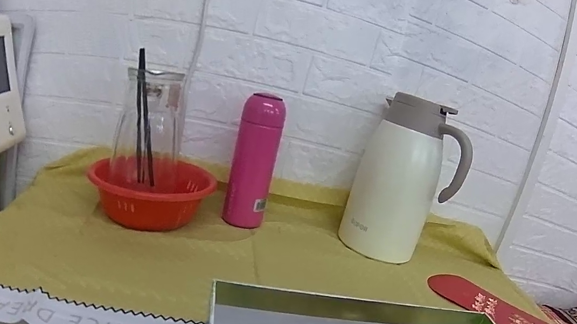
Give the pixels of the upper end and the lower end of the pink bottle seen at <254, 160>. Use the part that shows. <270, 94> and <240, 227>
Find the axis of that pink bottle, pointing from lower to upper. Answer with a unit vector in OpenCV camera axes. [0.23, -0.96, -0.17]
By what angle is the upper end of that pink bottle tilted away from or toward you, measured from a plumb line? away by 3 deg
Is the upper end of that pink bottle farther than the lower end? no
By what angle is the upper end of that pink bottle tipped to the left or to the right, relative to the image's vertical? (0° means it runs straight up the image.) right by 13 deg
